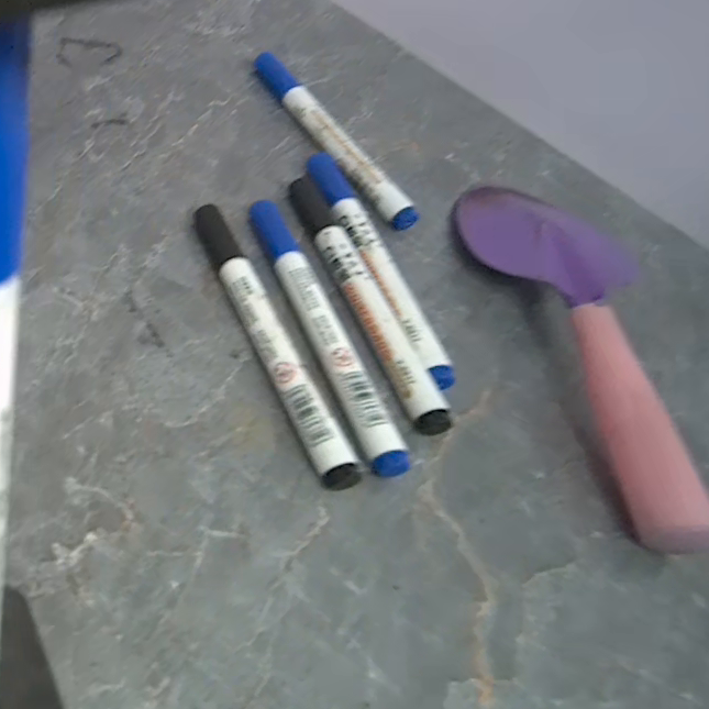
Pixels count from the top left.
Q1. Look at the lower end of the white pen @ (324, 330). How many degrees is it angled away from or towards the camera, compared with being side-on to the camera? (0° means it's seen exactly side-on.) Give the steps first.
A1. Ends: lower (398, 475); upper (257, 201)
Axis, upper to lower (right, down, forward): (0.38, 0.81, -0.44)
Result: 29° towards.

